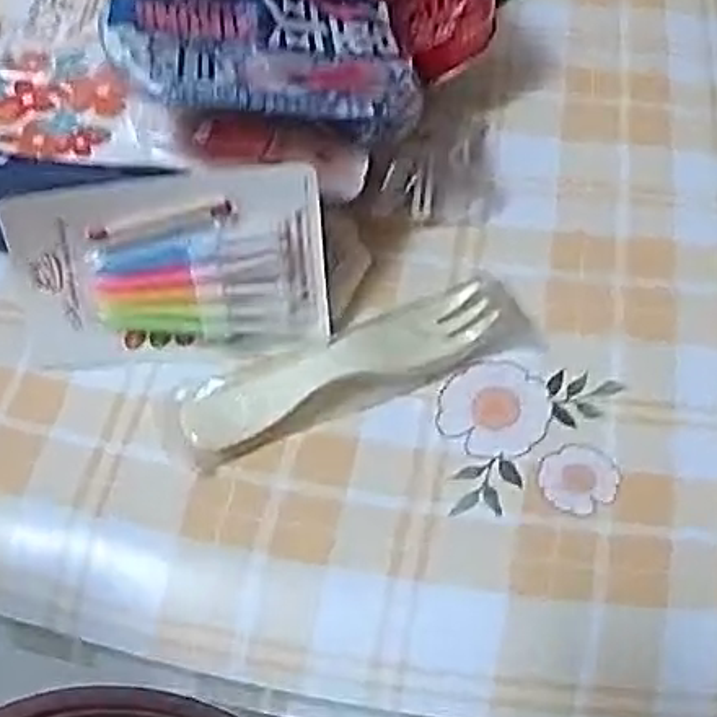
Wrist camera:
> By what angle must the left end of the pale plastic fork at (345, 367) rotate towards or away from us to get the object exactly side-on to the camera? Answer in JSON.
{"turn": "away", "degrees": 4}
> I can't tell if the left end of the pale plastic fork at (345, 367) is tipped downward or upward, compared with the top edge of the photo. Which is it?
down
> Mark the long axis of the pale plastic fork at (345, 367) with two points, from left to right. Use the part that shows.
(174, 427) and (515, 301)
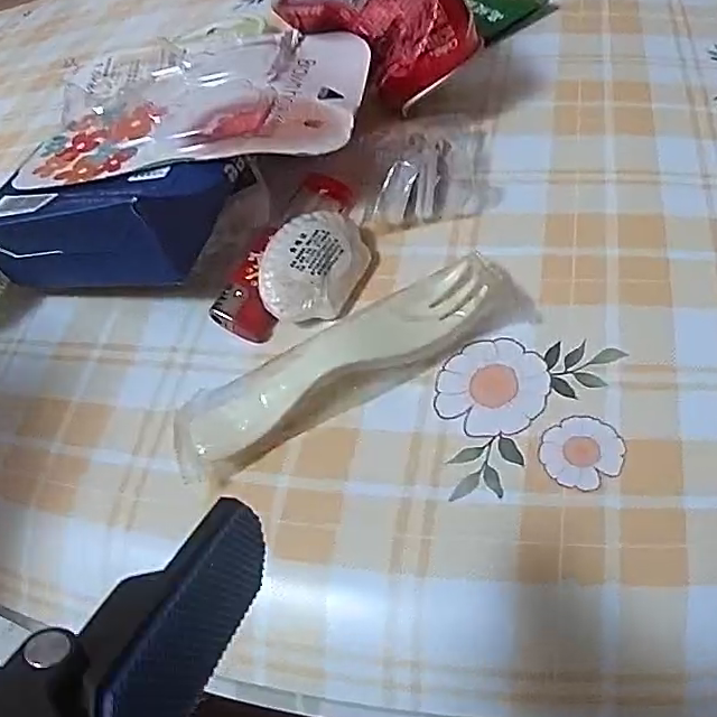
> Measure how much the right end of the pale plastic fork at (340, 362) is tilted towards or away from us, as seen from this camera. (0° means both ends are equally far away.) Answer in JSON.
{"direction": "away", "degrees": 2}
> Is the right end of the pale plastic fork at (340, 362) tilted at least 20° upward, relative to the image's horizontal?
yep
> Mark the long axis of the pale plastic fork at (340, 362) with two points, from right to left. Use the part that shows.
(510, 273) and (173, 453)
